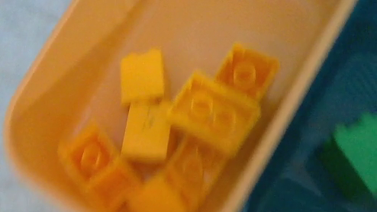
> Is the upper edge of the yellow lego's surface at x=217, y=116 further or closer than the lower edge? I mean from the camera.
Further.
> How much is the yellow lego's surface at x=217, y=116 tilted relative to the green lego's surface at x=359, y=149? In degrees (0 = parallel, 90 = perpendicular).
13 deg.
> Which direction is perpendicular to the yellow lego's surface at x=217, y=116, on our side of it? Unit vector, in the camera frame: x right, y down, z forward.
(0.00, -0.27, -0.96)
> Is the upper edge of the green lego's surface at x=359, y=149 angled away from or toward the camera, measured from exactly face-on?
Away.
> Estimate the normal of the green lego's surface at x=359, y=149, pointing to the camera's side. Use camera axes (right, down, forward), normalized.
(-0.16, -0.41, -0.90)
